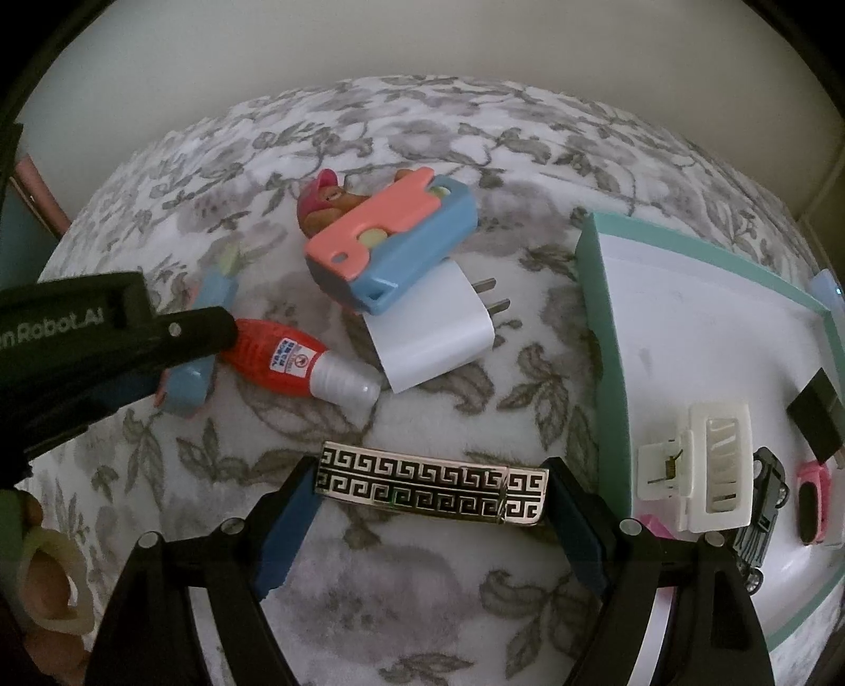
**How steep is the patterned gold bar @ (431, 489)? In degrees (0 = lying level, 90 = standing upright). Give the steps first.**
Ends: right (545, 500); left (317, 468)
Axis, left to right (right, down, forward): [0.99, 0.10, -0.14]
Up: [-0.06, -0.45, -0.89]
Result: 1 degree

